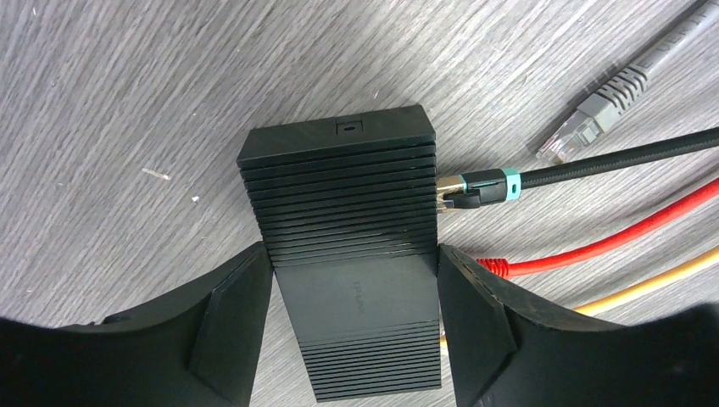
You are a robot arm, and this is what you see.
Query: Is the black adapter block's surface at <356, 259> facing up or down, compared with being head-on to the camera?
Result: down
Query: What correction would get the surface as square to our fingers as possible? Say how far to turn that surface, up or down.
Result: turn it 20° down
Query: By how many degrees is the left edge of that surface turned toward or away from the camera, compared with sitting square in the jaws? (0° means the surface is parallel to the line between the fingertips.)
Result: 1° toward
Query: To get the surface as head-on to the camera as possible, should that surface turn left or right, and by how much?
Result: turn it 2° left
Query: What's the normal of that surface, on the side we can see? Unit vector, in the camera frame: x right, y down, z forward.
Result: x=0.03, y=0.50, z=-0.87
